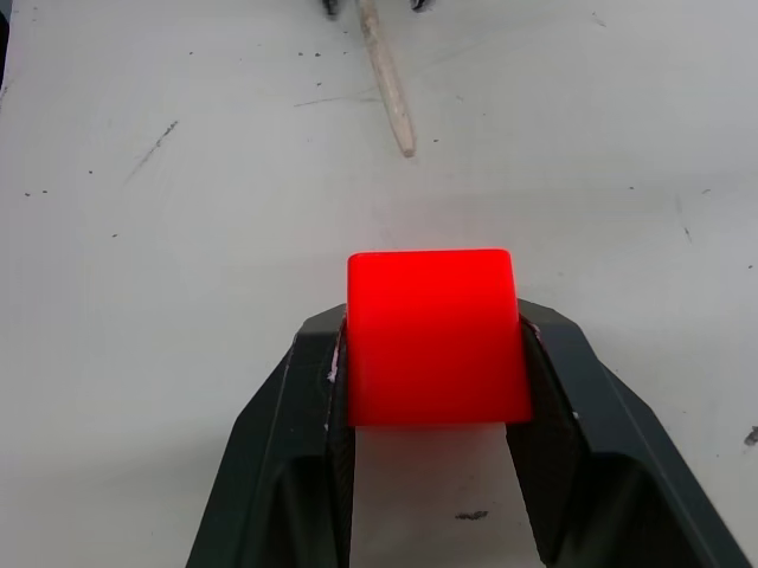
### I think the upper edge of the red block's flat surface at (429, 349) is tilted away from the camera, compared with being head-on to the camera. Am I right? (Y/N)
Y

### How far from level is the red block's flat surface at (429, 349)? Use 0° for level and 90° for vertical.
4°

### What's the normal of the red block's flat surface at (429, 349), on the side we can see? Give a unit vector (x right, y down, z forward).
(-0.08, -0.33, -0.94)

